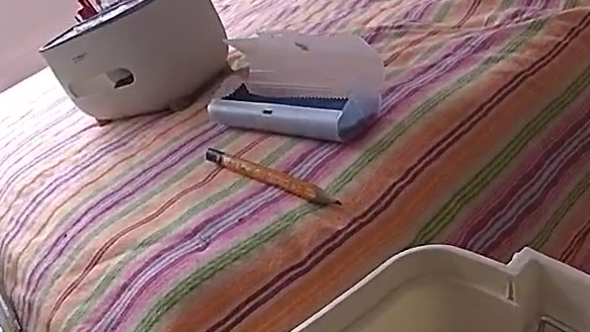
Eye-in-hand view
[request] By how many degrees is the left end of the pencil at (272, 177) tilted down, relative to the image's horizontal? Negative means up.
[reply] -20
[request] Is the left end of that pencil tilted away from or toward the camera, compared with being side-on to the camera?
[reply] Away
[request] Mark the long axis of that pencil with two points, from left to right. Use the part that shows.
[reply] (205, 154) and (339, 203)
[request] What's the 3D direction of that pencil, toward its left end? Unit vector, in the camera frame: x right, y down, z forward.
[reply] (-0.65, -0.19, 0.74)
